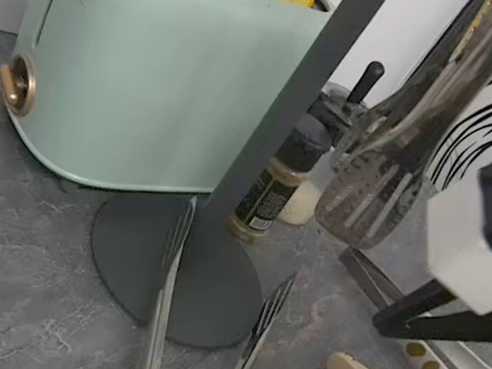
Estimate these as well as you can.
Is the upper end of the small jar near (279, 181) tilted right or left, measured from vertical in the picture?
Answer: right
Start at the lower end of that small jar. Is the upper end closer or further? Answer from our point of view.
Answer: closer
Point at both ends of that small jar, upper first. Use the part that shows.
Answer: (322, 123) and (238, 238)
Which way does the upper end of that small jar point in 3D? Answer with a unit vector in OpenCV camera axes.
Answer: [0.51, -0.70, -0.51]
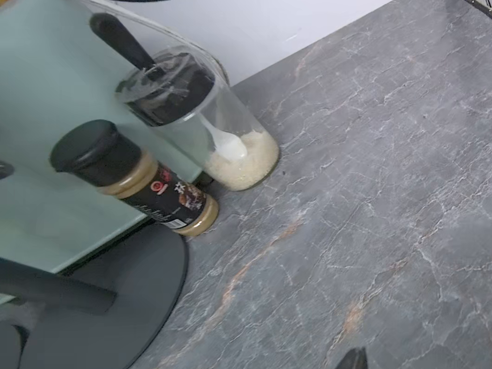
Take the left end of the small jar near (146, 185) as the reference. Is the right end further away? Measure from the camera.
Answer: yes
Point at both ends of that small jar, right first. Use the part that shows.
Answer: (209, 227) and (69, 131)
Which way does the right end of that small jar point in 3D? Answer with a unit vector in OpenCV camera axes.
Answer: [0.55, 0.58, 0.60]
